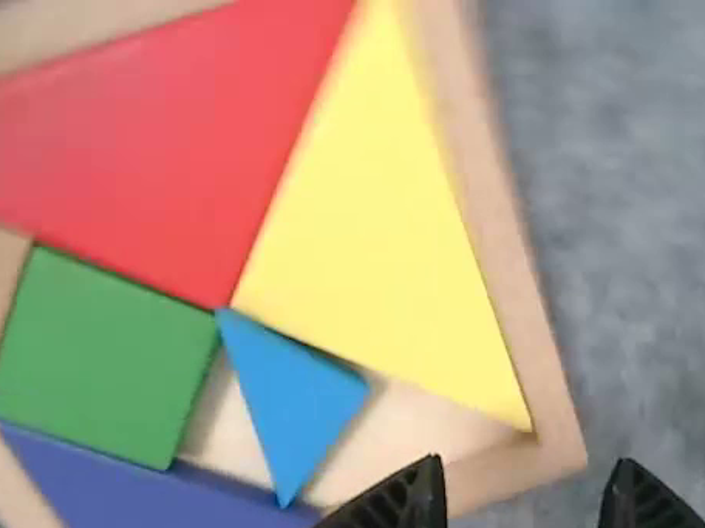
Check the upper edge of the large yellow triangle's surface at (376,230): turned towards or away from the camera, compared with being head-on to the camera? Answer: Towards
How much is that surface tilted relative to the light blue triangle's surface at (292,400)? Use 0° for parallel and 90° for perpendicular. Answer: 2°
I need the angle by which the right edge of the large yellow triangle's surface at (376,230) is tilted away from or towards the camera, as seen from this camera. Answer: 4° away
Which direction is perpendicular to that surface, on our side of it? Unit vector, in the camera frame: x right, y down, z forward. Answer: (0.04, 0.21, -0.98)
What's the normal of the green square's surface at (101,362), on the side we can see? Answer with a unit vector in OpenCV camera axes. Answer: (0.01, 0.21, -0.98)
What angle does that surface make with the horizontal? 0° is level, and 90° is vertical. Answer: 1°
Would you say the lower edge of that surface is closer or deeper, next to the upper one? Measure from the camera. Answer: Deeper
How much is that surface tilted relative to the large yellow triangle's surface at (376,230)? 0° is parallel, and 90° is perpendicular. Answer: 1°
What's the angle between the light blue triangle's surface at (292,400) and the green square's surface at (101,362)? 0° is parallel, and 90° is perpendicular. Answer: 1°
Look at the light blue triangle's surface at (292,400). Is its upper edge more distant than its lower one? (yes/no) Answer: No
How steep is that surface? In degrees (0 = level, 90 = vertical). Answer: 1°
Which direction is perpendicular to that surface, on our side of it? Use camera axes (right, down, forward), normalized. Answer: (0.00, 0.22, -0.98)
